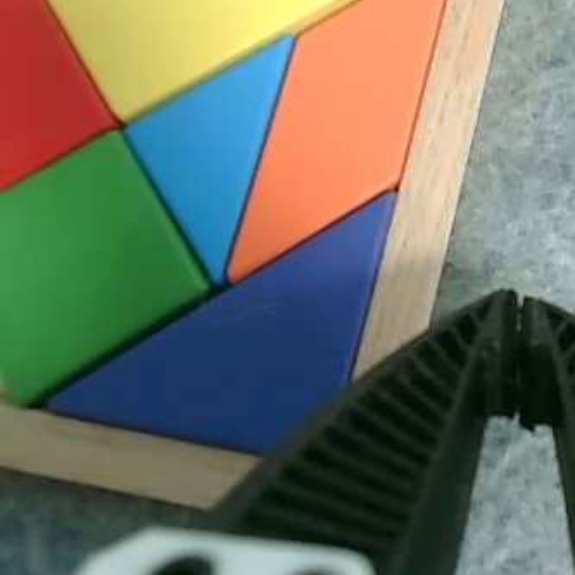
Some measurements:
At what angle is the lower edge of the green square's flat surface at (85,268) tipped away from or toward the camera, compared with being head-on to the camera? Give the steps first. Normal (right, down, forward): x=-0.29, y=-0.10, z=-0.95
Result: Toward by 9 degrees
